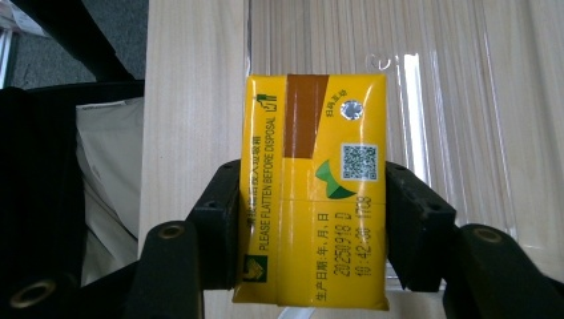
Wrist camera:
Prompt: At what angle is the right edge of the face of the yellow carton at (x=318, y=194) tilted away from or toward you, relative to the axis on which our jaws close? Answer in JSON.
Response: {"direction": "toward", "degrees": 2}

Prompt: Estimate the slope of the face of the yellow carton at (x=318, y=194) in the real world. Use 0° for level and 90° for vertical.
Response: 5 degrees

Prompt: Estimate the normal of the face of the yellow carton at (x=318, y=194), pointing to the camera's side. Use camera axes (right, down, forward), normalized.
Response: x=-0.03, y=-0.11, z=-0.99

